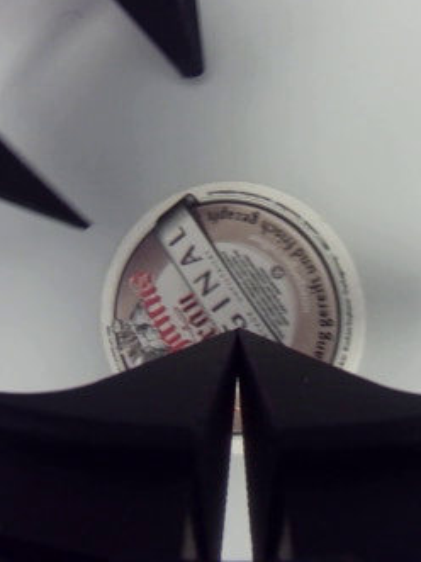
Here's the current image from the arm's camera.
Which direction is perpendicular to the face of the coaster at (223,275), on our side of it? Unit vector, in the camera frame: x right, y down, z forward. (-0.35, -0.05, -0.94)
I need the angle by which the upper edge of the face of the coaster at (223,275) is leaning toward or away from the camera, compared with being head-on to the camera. 4 degrees away
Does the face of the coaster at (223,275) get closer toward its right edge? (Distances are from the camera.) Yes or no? yes
